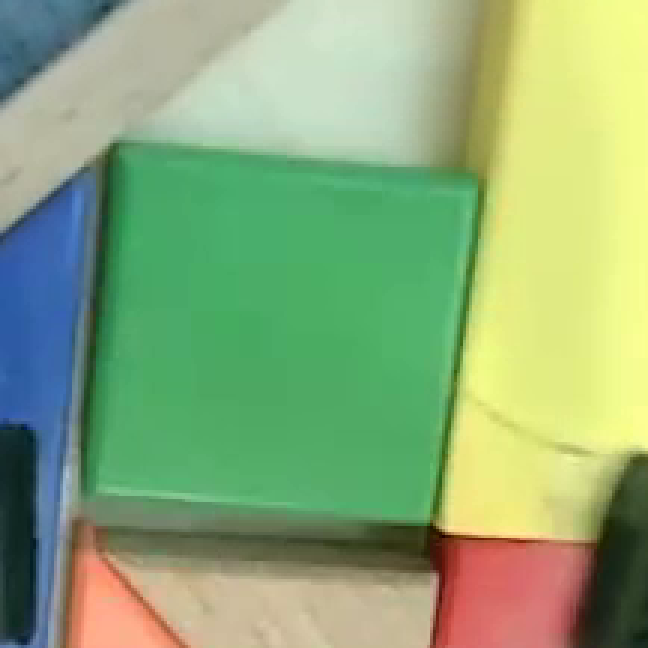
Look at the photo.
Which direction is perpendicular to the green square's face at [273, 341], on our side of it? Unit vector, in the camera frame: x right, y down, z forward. (0.20, 0.26, -0.95)
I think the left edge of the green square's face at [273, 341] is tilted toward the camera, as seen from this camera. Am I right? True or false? True.
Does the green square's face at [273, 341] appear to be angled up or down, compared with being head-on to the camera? Down.
